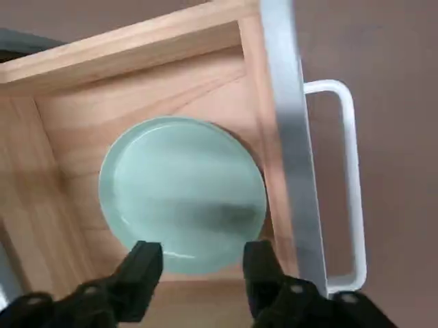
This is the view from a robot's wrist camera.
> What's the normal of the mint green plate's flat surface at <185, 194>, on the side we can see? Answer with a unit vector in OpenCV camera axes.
x=-0.25, y=0.24, z=-0.94
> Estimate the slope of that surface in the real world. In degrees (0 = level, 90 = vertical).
2°
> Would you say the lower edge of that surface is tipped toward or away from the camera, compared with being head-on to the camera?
away from the camera
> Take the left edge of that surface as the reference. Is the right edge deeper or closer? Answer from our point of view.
closer
